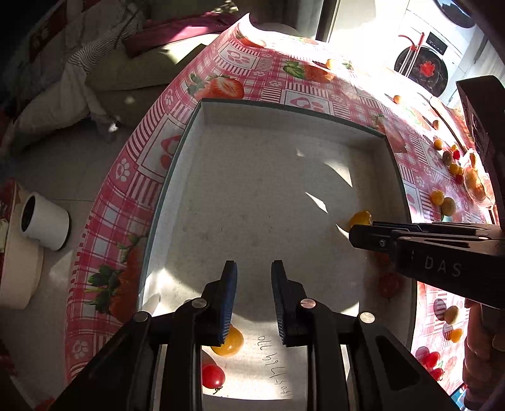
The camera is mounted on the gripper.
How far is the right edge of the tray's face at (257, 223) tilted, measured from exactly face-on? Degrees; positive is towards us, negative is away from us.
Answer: -4
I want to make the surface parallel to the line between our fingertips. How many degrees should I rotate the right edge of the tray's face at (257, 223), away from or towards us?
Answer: turn it towards us by 2°
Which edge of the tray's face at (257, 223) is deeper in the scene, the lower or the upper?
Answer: upper
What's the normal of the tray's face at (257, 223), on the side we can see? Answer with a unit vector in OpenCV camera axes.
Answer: (0.05, -0.41, -0.91)
